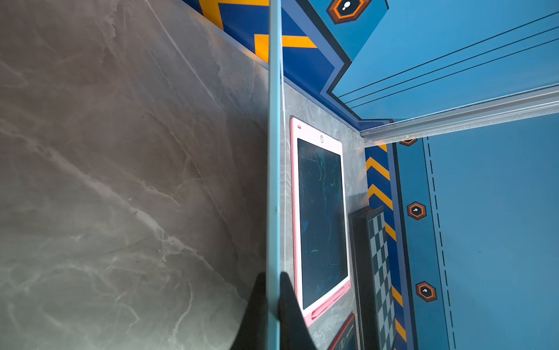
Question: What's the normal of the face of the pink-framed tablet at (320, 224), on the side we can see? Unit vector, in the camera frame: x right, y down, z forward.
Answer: x=0.77, y=-0.10, z=-0.63

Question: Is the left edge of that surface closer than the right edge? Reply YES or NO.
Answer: YES

